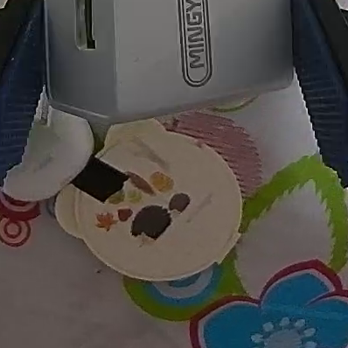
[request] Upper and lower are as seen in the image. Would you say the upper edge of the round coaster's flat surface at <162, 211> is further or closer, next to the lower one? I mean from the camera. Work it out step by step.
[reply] Normal (right, down, forward): (-0.01, 0.09, -1.00)
Result: Closer.
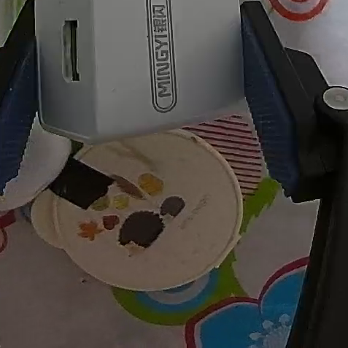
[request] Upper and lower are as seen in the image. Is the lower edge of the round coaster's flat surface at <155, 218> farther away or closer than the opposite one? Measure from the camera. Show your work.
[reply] Normal (right, down, forward): (0.06, 0.21, -0.98)
Result: Farther away.
